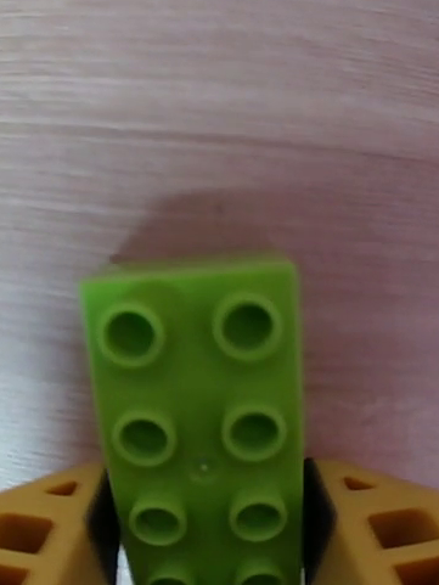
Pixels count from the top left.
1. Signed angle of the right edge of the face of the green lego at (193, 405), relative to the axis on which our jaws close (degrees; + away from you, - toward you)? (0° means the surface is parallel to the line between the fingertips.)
0
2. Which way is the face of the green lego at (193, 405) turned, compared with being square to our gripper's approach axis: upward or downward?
Up
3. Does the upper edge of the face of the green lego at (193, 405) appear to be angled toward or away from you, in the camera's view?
Toward
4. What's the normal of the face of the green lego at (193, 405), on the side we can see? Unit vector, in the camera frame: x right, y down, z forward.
[0.02, 0.16, -0.99]
